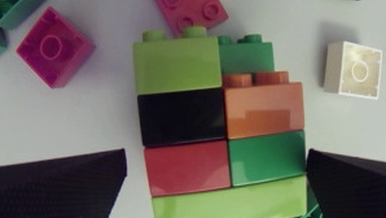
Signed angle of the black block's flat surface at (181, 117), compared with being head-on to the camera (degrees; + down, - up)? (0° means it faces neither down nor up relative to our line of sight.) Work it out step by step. Normal (right, down, forward): x=0.08, y=0.06, z=-0.99
Result: 5
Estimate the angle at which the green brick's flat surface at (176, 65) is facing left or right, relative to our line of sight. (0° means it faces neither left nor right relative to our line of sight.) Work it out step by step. Normal (right, down, forward): x=0.08, y=0.08, z=-0.99
Result: 2 degrees right
